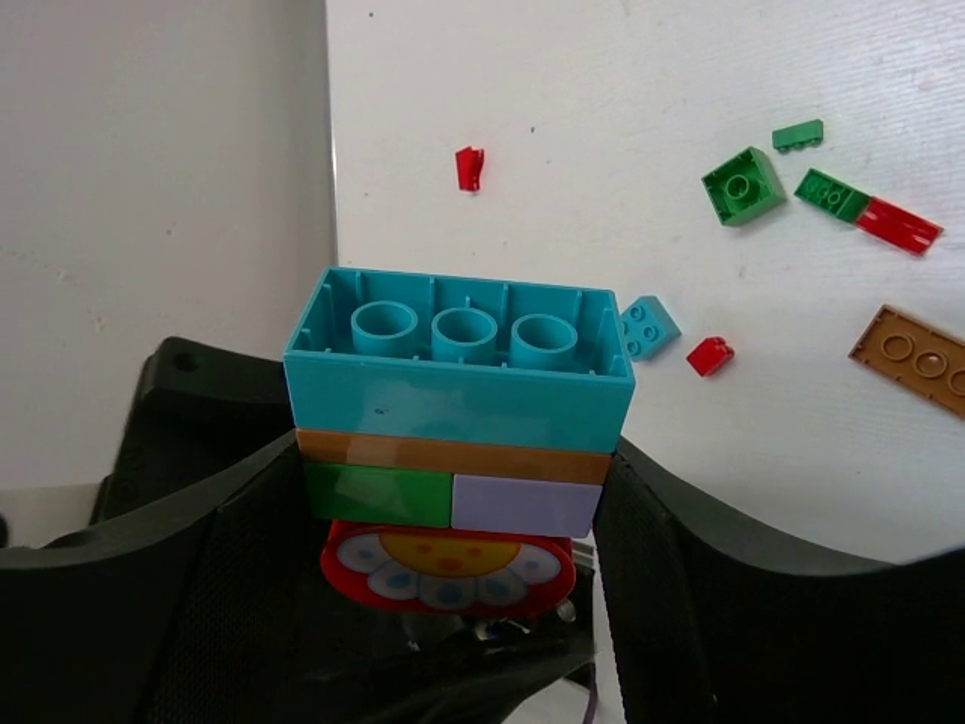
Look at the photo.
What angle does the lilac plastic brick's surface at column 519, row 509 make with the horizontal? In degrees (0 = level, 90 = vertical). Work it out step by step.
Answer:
Normal (right, down, forward): [-0.01, 0.54, -0.84]
Up: [-0.71, 0.09, -0.69]
Result: 50°
